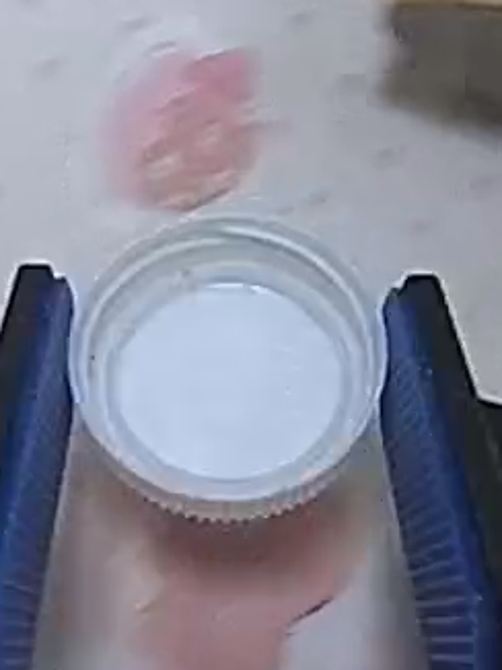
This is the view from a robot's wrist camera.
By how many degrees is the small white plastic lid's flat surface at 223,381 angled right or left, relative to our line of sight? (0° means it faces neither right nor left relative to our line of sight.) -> Right by 2 deg.
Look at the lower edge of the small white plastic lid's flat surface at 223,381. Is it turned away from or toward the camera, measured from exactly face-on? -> Toward.
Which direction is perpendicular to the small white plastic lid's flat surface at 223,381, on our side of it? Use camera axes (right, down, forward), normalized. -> x=0.05, y=-0.41, z=-0.91
